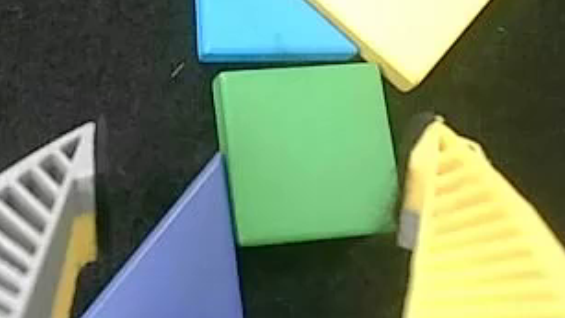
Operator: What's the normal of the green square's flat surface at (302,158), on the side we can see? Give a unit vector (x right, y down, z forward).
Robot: [0.27, -0.15, -0.95]
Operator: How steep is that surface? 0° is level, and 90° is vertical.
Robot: 1 degree
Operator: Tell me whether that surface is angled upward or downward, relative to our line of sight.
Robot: upward
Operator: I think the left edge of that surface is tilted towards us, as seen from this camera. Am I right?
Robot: yes
